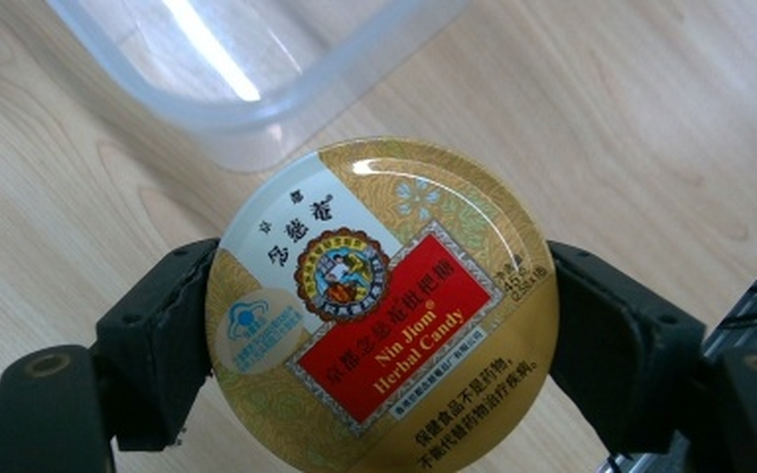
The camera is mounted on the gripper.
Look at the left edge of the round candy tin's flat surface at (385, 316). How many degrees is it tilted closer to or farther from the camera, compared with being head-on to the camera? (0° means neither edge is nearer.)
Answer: Closer by 6°
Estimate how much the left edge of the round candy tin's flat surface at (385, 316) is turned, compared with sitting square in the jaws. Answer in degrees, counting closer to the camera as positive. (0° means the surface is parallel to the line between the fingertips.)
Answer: -1
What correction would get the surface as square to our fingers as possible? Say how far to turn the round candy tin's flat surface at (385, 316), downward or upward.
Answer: Turn it down by 14°
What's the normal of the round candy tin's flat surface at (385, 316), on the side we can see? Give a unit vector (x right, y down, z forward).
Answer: [0.08, 0.07, -0.99]
